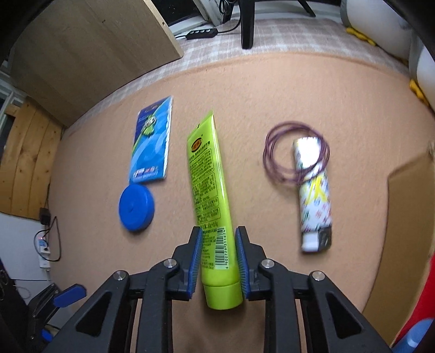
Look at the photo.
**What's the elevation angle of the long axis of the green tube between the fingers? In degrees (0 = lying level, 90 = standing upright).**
2°

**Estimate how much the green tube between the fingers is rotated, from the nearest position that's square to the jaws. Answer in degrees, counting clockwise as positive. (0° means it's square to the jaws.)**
-10

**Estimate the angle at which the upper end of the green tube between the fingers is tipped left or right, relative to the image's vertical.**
8° left

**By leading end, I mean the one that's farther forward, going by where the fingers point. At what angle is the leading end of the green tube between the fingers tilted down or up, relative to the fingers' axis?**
57° up

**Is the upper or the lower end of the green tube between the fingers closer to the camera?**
Lower

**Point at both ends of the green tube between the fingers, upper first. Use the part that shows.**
<199, 112> and <227, 309>

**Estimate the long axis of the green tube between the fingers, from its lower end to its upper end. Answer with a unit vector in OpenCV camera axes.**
[-0.14, -0.92, 0.37]

